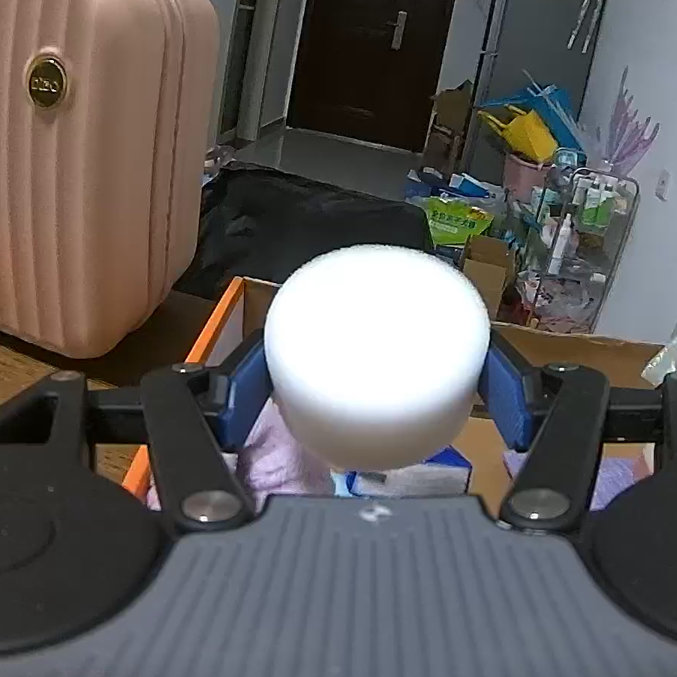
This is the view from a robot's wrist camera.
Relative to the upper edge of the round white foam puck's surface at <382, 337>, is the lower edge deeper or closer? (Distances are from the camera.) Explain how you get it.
Normal (right, down, forward): [-0.03, -0.55, -0.83]
Result: closer
